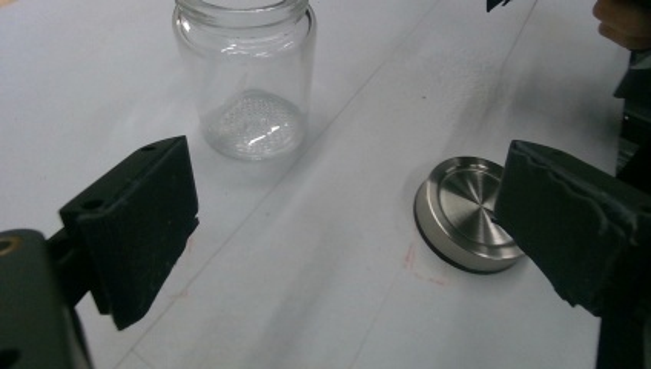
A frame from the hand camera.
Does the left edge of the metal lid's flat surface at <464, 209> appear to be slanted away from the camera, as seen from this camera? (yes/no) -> No.
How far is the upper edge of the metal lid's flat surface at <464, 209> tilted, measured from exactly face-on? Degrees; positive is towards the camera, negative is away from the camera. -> -31
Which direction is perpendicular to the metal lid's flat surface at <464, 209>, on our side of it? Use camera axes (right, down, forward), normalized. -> (0.10, -0.53, -0.84)
